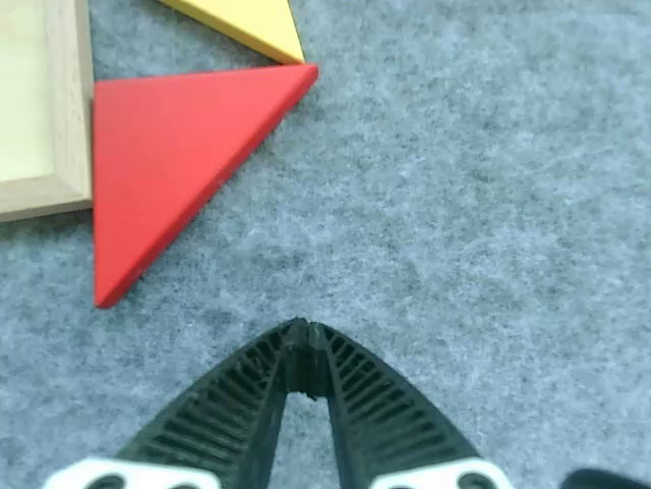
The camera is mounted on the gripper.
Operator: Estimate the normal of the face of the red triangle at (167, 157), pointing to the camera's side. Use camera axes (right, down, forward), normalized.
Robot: (-0.03, -0.14, -0.99)
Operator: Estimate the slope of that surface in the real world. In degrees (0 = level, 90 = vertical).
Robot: 1 degree
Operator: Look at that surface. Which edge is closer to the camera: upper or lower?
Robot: Lower
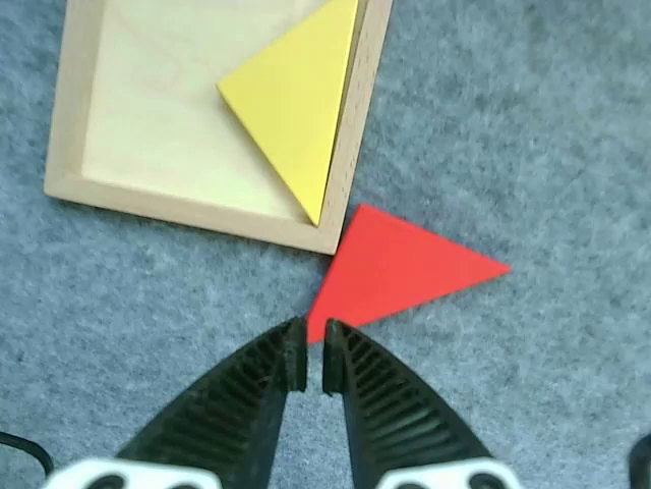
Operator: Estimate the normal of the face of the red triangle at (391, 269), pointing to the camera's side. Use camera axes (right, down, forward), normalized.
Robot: (-0.05, 0.13, -0.99)
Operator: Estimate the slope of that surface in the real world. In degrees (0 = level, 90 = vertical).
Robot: 2 degrees
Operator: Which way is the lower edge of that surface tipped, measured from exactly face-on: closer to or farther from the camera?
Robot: Farther
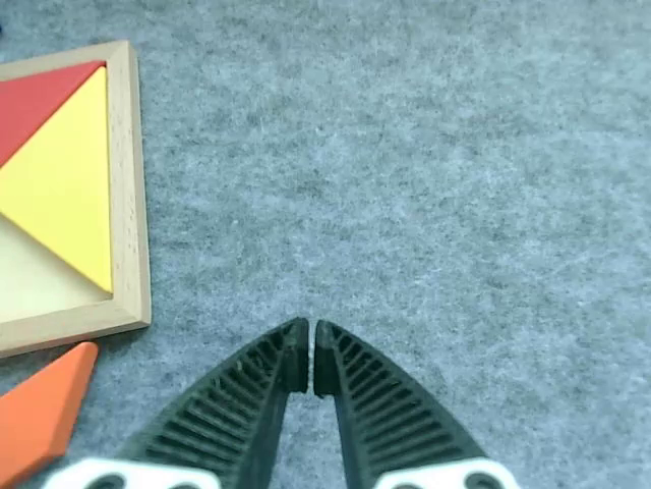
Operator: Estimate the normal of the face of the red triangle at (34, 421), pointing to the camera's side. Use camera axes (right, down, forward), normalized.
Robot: (-0.04, -0.34, -0.94)
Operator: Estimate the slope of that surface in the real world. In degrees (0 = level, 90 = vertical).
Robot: 3 degrees
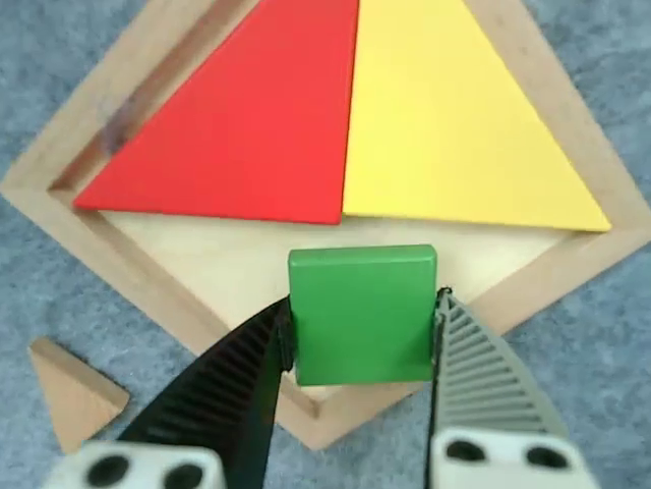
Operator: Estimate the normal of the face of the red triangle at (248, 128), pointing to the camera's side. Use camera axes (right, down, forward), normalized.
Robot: (-0.03, 0.43, -0.90)
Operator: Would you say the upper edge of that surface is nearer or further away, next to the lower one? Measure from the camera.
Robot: Nearer
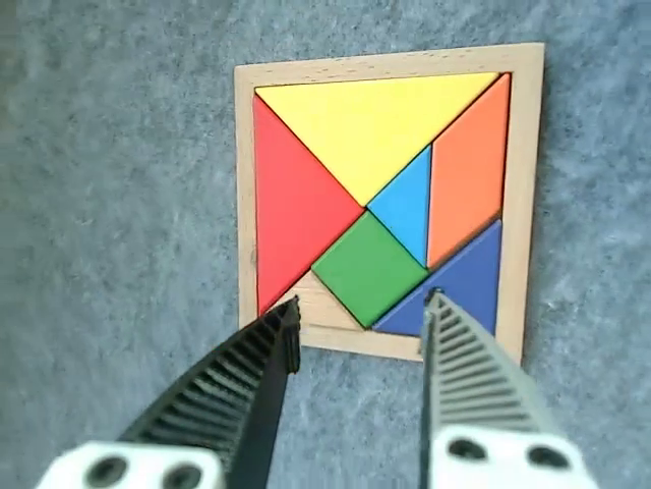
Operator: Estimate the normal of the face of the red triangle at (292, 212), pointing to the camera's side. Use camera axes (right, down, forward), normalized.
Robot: (-0.35, 0.14, -0.92)
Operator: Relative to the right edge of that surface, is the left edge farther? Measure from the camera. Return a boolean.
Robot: True
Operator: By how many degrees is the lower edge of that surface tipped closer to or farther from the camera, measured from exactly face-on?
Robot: Farther by 5 degrees
